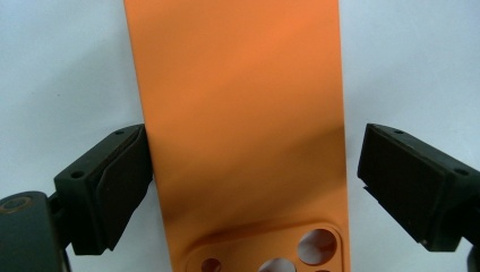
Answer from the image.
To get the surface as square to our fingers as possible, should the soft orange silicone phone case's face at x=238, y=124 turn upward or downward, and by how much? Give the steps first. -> Normal (right, down, forward): x=0.12, y=0.16, z=-0.98
Fingers: x=0.00, y=-0.32, z=0.95
Result: turn it 9 degrees down
